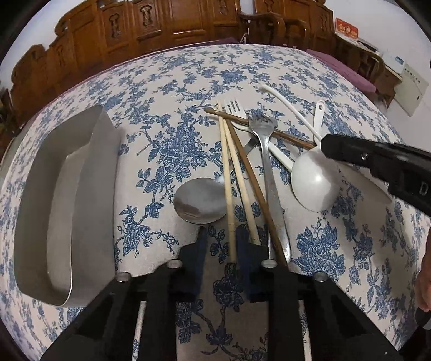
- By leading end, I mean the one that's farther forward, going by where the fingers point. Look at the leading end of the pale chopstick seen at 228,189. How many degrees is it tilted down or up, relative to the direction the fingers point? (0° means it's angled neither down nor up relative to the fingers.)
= 47 deg up.
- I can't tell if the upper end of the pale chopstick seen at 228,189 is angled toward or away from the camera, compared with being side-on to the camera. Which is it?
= Away.
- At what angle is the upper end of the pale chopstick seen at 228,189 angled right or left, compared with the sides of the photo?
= 5 deg left.
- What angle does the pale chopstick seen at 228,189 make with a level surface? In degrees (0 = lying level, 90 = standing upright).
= 1 deg.
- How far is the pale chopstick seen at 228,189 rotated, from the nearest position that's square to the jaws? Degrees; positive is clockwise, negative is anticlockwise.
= -5
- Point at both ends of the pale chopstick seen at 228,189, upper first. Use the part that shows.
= 221,116 and 234,262
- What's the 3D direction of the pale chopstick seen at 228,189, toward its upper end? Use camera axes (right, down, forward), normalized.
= [-0.04, -0.86, 0.51]
